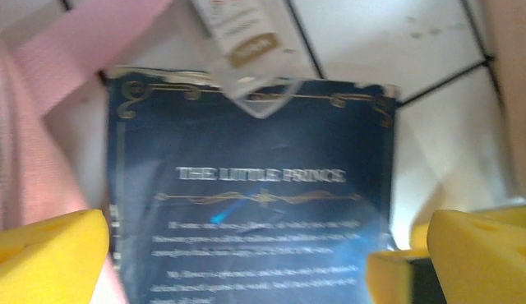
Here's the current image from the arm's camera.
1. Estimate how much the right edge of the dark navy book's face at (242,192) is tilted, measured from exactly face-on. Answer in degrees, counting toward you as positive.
-8
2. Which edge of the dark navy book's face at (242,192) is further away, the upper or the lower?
the lower edge
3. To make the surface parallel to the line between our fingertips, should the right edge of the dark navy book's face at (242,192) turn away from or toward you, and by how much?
turn it 11° toward me
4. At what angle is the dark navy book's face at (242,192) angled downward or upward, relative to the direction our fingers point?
26° upward
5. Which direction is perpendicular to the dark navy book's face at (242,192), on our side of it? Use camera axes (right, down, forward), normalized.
[0.19, 0.14, -0.97]
